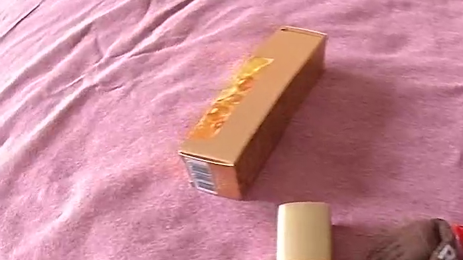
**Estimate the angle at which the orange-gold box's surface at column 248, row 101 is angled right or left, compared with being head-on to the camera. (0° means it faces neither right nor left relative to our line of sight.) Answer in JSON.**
{"direction": "left", "degrees": 8}

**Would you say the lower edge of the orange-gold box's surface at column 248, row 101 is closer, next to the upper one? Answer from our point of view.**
yep

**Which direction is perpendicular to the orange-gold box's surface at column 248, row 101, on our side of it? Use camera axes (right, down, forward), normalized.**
x=-0.14, y=-0.65, z=-0.75

